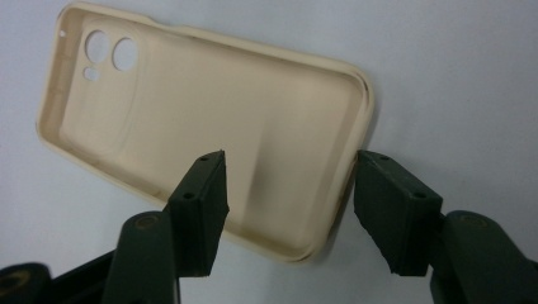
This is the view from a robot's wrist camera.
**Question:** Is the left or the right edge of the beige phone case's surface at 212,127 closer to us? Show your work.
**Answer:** Normal (right, down, forward): x=-0.32, y=0.01, z=-0.95
Result: right

